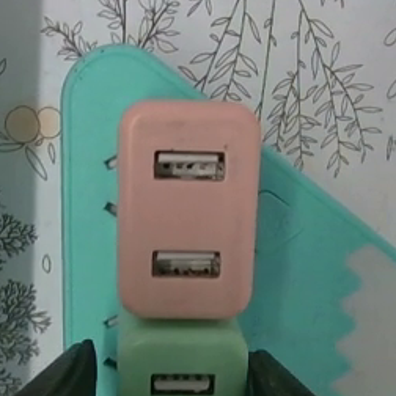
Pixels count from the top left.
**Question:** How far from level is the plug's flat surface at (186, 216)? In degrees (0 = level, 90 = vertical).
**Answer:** 11 degrees.

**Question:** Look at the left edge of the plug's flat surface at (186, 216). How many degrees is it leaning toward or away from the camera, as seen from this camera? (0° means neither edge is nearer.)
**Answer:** 4 degrees toward the camera.

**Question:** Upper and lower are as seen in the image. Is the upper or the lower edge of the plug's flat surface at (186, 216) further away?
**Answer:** The lower edge.

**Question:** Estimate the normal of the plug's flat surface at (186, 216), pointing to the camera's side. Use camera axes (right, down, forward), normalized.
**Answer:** (0.08, 0.16, -0.98)

